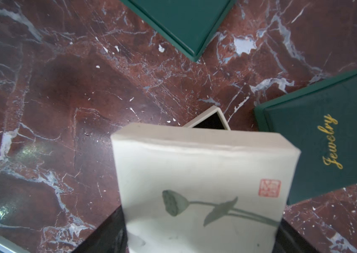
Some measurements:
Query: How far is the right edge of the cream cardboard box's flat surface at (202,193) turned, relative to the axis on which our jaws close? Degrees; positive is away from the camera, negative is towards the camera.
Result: -7
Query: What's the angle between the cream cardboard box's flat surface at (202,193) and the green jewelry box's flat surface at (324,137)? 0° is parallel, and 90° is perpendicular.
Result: 8 deg
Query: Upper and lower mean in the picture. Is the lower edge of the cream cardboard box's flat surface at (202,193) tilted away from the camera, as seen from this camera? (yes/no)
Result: yes
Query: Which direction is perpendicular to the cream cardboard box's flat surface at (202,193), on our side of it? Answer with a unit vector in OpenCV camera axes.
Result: x=-0.22, y=0.28, z=-0.93
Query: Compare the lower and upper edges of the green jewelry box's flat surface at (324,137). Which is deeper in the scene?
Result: lower
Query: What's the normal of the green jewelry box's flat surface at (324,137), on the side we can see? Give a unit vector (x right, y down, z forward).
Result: x=-0.13, y=0.19, z=-0.97
